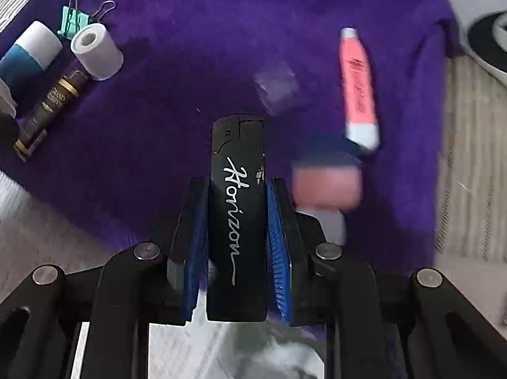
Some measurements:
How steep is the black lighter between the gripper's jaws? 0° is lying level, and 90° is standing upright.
4 deg

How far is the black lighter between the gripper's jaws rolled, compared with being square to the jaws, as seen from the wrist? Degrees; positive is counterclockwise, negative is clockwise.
0

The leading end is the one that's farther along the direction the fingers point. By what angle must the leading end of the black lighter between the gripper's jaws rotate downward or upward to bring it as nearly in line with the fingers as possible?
turn it down by 48 deg

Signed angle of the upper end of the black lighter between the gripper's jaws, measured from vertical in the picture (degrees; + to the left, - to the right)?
0

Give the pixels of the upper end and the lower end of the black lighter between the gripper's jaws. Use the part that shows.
237,115 and 237,322

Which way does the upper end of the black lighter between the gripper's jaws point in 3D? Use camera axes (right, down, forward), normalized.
(-0.02, -0.98, 0.21)

